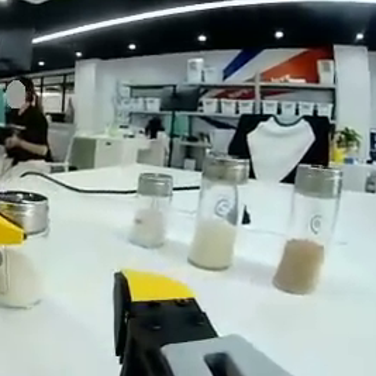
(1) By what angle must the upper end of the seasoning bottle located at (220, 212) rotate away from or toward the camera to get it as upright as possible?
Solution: Turn it away from the camera by 1°
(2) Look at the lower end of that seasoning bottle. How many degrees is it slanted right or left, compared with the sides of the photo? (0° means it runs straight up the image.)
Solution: Left by 8°
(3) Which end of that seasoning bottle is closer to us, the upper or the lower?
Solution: Upper
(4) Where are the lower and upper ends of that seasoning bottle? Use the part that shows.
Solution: (210, 269) and (225, 155)
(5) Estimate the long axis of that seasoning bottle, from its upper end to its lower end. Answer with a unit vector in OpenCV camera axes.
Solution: (-0.08, 0.98, 0.19)
